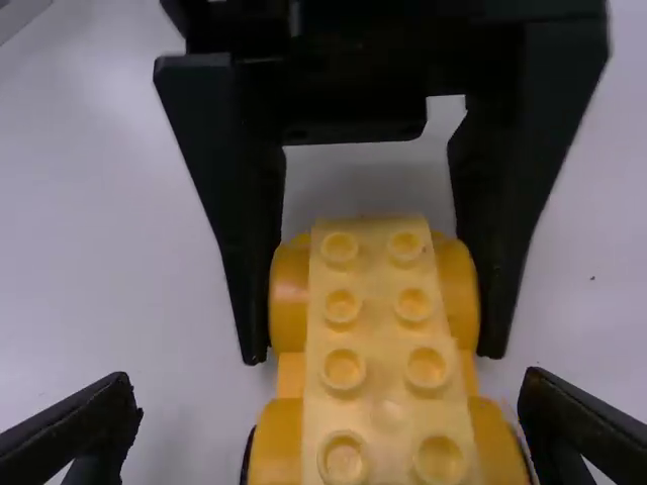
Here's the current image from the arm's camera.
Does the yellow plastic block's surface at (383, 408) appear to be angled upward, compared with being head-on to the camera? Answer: Yes.
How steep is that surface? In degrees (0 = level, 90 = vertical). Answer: 5 degrees.
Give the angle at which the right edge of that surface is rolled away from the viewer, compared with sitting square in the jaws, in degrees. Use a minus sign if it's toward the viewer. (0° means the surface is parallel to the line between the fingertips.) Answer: -5
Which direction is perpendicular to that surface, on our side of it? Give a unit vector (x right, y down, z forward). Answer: (-0.11, -0.67, -0.73)
